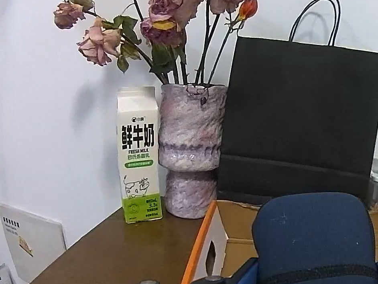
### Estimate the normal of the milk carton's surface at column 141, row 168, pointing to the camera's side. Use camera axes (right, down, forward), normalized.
x=0.25, y=0.17, z=-0.95

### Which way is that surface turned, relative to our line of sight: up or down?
down

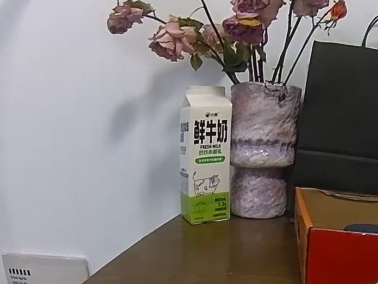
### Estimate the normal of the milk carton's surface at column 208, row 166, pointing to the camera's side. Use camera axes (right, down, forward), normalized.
x=0.24, y=0.02, z=-0.97

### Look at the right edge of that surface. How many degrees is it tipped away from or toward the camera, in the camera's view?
away by 17 degrees

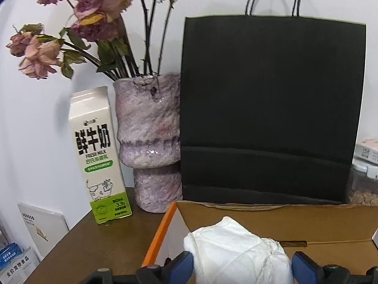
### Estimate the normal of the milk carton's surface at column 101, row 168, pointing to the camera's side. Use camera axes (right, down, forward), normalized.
x=0.30, y=0.22, z=-0.93

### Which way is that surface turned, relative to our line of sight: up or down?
down

